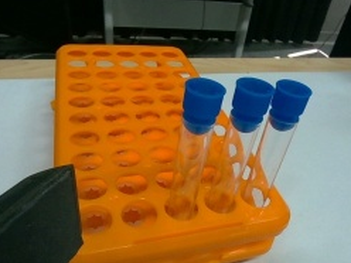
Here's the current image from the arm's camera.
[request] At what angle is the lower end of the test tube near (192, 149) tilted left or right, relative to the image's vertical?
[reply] left by 12 deg
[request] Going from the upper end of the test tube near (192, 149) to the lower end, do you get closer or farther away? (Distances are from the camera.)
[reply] farther away
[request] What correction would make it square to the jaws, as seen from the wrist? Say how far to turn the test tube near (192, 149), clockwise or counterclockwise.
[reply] turn it counterclockwise by 11 deg
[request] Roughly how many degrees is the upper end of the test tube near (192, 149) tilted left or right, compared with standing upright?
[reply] right by 2 deg
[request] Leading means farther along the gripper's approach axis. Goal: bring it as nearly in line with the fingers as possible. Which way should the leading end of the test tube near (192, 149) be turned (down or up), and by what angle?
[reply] turn it up by 65 deg
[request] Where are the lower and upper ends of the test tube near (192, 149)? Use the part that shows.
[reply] (178, 219) and (207, 79)
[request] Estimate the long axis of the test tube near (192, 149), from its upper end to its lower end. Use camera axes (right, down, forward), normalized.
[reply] [-0.13, 0.80, 0.59]
